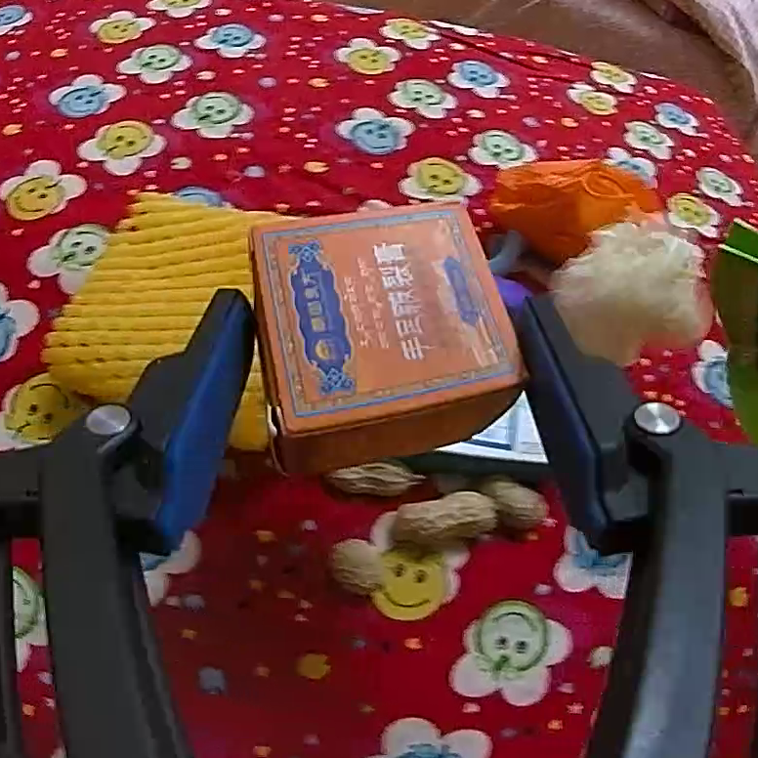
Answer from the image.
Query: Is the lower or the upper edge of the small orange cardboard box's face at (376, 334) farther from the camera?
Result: The upper edge.
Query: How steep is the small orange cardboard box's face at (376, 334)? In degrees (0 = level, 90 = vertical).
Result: 9 degrees.
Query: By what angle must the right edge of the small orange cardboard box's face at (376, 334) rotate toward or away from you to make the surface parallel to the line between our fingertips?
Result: Turn it toward me by 5 degrees.
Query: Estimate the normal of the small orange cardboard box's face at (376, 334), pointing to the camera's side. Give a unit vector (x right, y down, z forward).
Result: (0.09, -0.35, -0.93)
